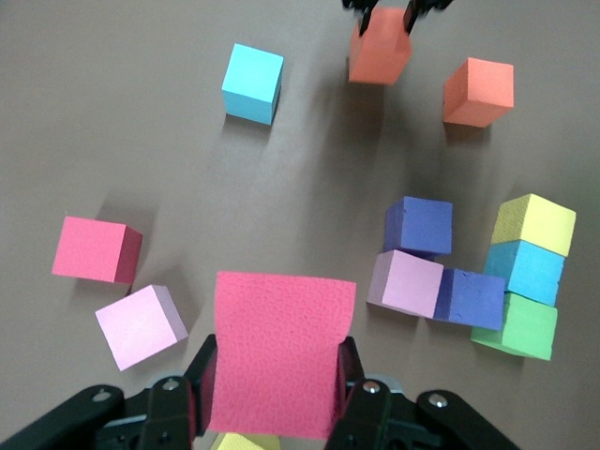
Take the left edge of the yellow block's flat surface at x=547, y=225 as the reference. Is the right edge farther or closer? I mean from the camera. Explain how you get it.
Normal (right, down, forward): x=0.09, y=-0.16, z=-0.98
Result: Farther

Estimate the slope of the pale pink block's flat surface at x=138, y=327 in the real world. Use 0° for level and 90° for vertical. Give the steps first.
Normal (right, down, forward): x=0.12, y=-0.19, z=-0.97
Up: x=0.10, y=-0.18, z=-0.98
Result: 1 deg

